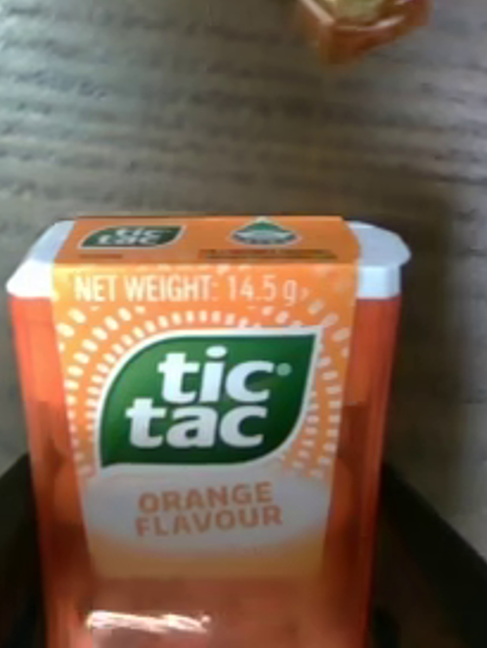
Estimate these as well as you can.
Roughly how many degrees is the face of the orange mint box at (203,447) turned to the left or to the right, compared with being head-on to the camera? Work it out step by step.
Normal (right, down, forward): x=0.06, y=0.37, z=-0.93
Result: 1 deg right
